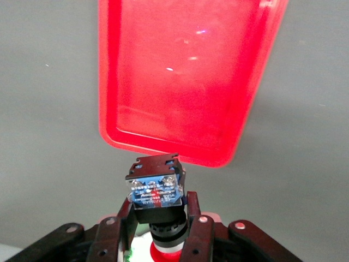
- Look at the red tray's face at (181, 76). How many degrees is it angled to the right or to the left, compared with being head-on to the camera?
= 6 degrees left
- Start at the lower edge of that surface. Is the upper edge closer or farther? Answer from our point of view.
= closer
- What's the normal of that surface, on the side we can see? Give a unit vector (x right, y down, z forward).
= [-0.14, 0.44, -0.89]
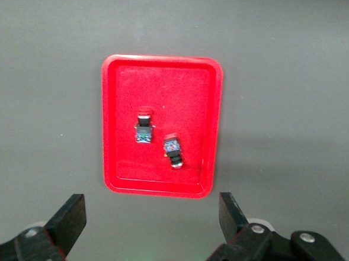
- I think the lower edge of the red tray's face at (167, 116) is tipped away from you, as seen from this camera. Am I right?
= yes
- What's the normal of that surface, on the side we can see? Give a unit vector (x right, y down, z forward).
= [-0.04, 0.26, -0.96]
